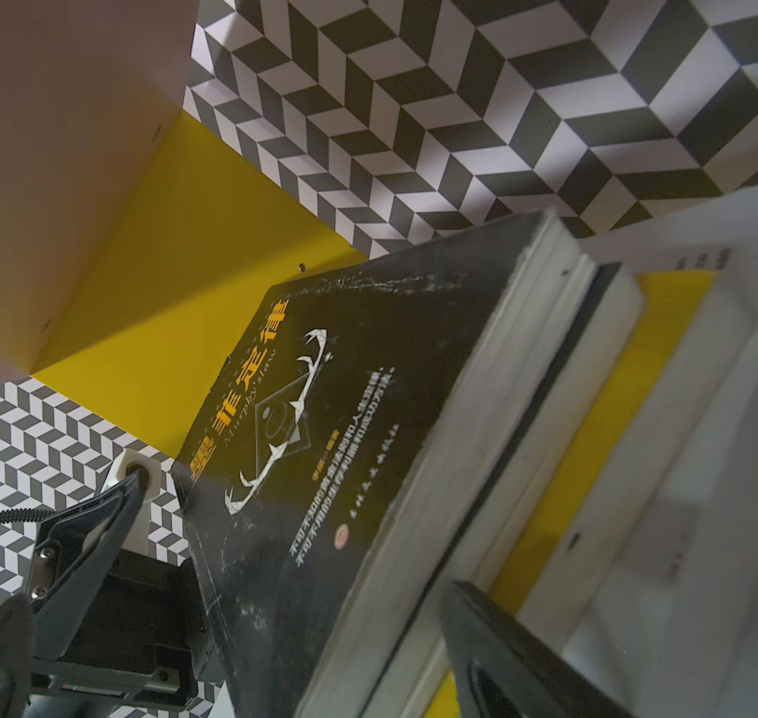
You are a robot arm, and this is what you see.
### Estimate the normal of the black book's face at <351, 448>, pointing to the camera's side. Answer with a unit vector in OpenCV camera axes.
(-0.73, -0.48, -0.49)

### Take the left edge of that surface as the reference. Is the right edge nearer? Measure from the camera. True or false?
True

